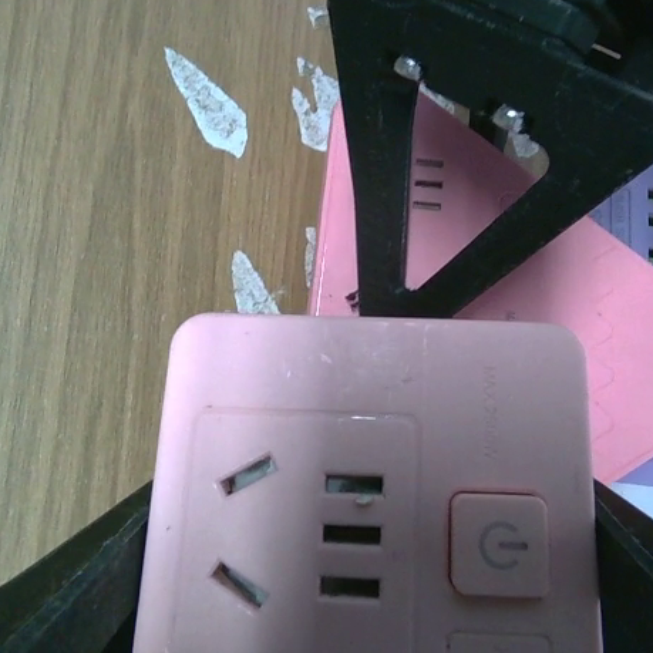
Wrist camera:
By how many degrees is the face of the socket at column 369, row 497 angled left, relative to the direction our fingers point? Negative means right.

3

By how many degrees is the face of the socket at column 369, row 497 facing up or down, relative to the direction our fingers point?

Up by 38 degrees

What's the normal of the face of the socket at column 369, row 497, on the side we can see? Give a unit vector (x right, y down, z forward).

x=-0.11, y=-0.18, z=-0.98

